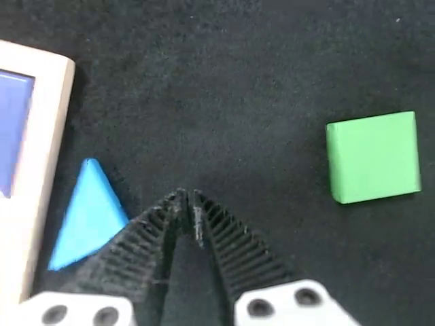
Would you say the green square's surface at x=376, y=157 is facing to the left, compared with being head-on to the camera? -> No.
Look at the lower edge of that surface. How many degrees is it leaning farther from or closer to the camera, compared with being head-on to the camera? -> 5 degrees farther from the camera.
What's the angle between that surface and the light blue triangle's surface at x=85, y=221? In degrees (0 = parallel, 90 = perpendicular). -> 3 degrees.
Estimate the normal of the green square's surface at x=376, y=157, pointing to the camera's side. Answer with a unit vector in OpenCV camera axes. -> [0.07, 0.09, -0.99]
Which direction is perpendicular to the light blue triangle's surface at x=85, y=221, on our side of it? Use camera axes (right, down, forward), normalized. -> [0.03, 0.06, -1.00]
